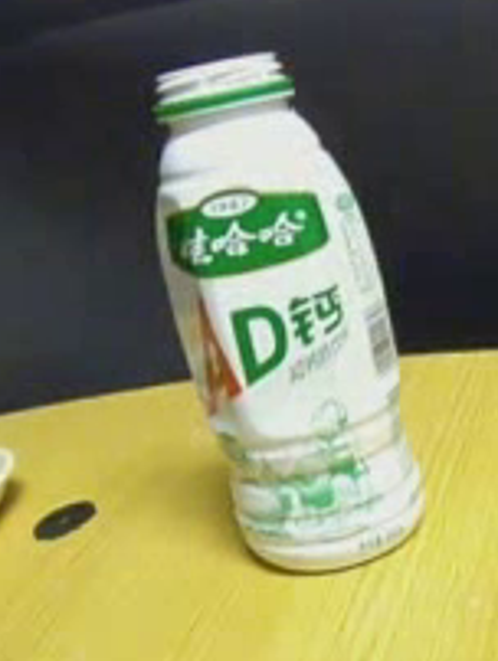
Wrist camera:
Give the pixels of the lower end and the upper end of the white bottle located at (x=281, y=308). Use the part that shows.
(x=346, y=565) and (x=221, y=61)
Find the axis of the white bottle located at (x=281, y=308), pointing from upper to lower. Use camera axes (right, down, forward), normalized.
(0.23, 0.96, 0.17)
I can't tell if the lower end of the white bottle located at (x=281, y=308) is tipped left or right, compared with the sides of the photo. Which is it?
right
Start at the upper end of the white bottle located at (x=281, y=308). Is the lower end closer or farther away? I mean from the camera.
farther away
